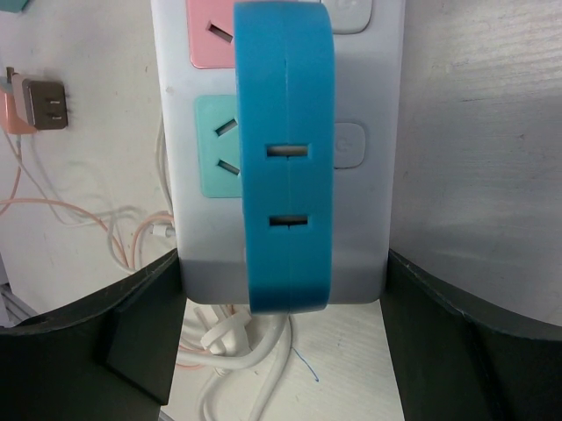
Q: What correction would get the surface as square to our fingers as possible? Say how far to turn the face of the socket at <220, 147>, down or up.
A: turn it 36 deg down
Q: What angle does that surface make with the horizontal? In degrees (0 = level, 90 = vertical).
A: 35 deg
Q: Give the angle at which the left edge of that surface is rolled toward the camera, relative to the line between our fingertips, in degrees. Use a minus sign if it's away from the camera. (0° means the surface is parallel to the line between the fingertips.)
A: -2
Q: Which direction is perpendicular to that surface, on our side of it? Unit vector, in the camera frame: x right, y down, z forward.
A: [-0.06, 0.22, -0.97]
